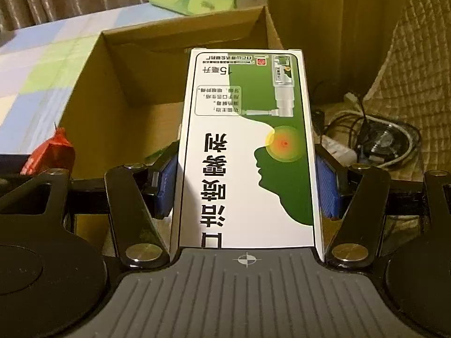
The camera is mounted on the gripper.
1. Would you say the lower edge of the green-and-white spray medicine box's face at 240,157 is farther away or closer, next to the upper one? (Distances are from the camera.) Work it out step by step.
Normal (right, down, forward): [-0.04, -0.39, -0.92]
Result: closer
